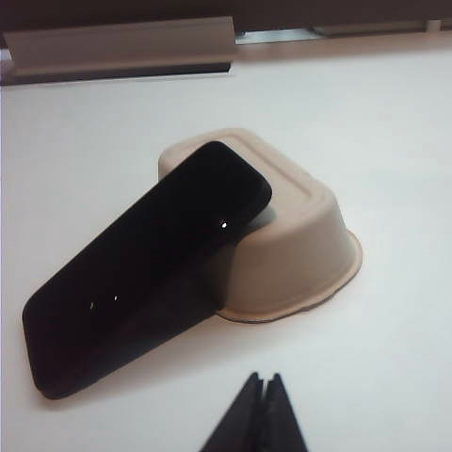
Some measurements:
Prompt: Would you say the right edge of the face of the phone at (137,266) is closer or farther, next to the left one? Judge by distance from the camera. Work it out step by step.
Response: Normal (right, down, forward): [-0.50, -0.53, -0.69]
Result: Closer

